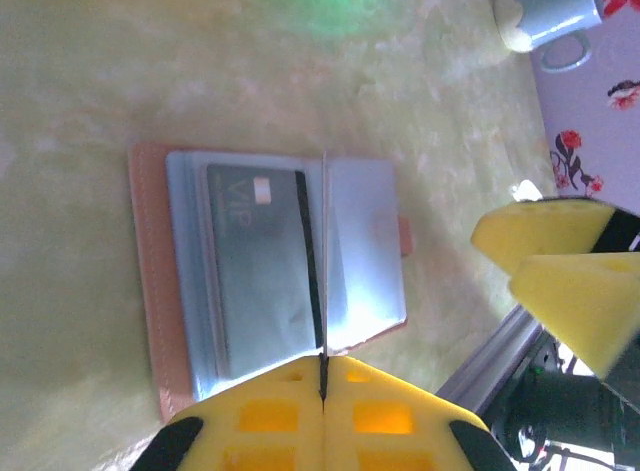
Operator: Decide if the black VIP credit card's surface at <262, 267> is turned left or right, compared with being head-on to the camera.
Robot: Right.
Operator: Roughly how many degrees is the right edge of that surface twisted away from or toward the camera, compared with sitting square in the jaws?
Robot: 45 degrees away from the camera.
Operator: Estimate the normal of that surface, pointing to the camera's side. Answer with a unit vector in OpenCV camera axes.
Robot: (0.70, -0.11, -0.71)
